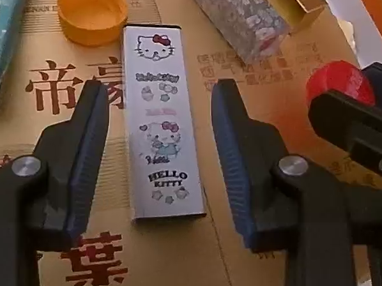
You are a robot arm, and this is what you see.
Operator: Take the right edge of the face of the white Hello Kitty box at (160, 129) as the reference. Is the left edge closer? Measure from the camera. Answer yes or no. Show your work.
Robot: Normal (right, down, forward): x=0.27, y=-0.29, z=-0.92
Result: Yes
